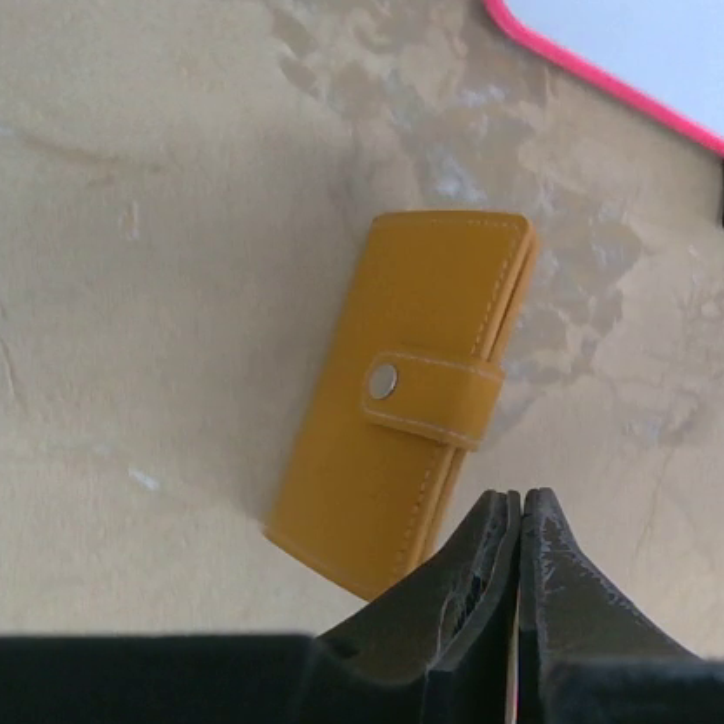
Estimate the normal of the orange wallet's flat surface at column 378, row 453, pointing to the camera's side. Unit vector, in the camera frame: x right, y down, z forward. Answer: [-0.75, -0.33, -0.57]
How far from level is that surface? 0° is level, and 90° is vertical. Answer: 76 deg
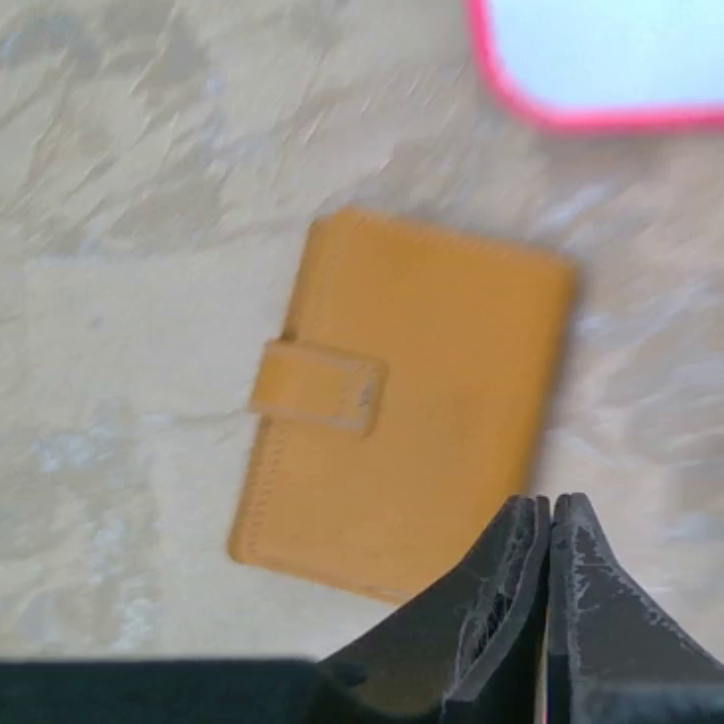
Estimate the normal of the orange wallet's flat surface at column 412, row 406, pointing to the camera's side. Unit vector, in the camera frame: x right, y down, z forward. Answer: [-0.38, -0.13, -0.91]
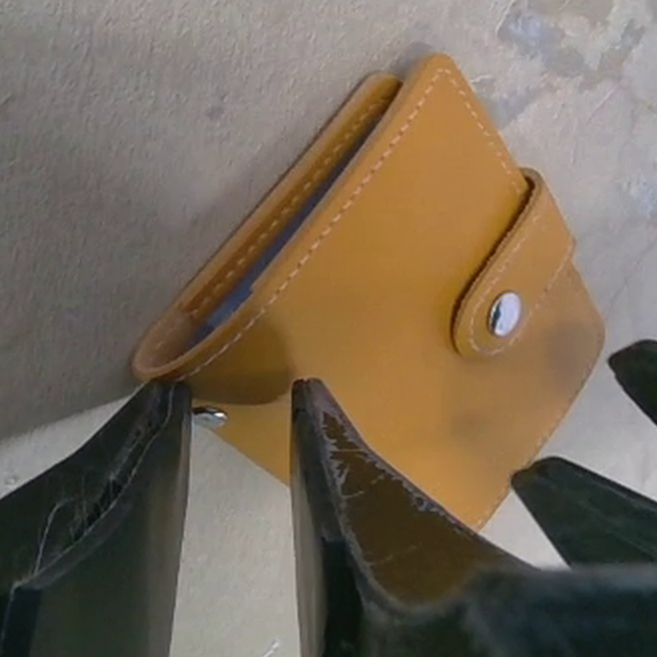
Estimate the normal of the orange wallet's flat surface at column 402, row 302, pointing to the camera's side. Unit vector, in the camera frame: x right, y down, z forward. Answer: [0.62, 0.34, -0.71]
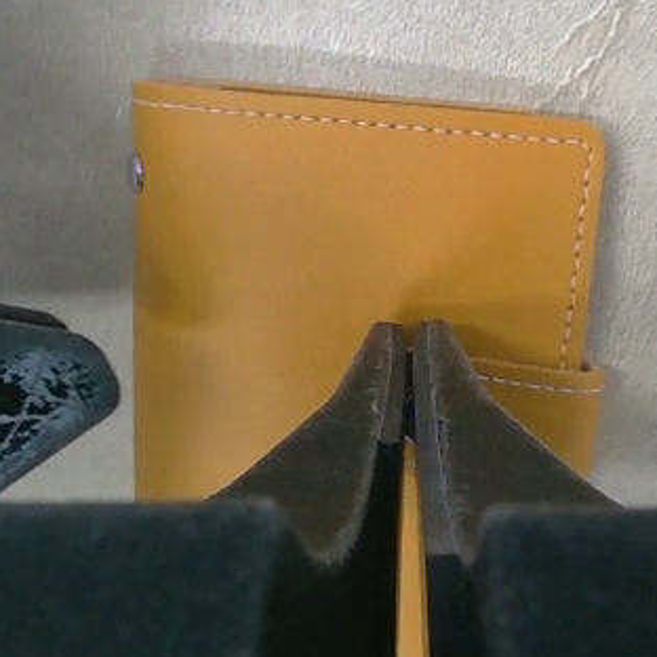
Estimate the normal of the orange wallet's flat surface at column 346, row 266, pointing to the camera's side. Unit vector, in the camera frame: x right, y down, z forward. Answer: [-0.23, 0.29, -0.93]
